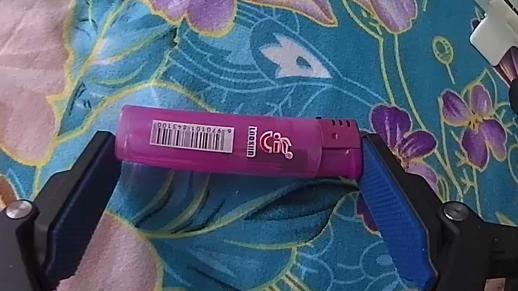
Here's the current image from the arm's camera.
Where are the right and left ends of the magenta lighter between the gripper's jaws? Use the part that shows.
(362, 152) and (116, 130)
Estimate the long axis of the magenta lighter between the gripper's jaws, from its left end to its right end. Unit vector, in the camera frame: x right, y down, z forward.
(0.99, 0.08, 0.12)
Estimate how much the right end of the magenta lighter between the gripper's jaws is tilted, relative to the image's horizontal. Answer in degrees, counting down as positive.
5
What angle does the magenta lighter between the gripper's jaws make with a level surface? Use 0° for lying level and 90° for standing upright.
0°
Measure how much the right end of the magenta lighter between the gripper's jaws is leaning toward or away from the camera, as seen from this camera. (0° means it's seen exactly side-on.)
Away from the camera by 4°
